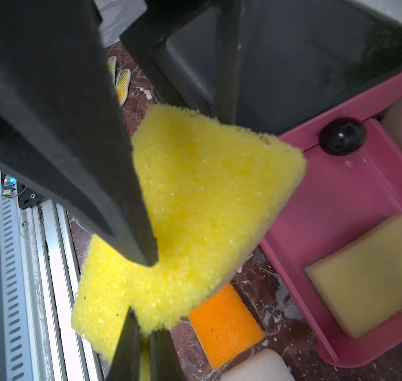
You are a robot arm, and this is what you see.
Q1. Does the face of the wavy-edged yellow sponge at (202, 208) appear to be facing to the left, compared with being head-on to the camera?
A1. yes

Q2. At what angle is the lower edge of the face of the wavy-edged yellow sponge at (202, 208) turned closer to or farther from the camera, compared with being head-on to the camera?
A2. closer to the camera by 13°

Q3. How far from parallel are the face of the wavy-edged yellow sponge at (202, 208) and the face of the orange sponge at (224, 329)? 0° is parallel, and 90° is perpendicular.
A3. 18°

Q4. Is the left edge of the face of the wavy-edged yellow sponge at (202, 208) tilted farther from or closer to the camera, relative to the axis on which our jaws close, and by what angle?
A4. farther from the camera by 28°

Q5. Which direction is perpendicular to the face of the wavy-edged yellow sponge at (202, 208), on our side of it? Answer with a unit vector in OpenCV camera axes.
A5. (-0.24, -0.28, -0.93)

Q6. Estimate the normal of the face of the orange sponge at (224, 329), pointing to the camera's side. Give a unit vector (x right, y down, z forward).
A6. (0.05, -0.41, -0.91)

